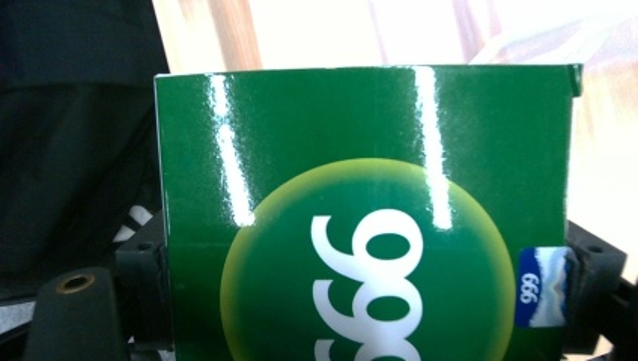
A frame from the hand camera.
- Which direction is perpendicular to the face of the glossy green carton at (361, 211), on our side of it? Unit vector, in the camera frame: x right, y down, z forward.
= [-0.01, 0.12, -0.99]
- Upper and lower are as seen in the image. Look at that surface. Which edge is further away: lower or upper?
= The lower edge
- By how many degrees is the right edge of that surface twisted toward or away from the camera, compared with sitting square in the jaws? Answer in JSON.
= {"direction": "toward", "degrees": 1}
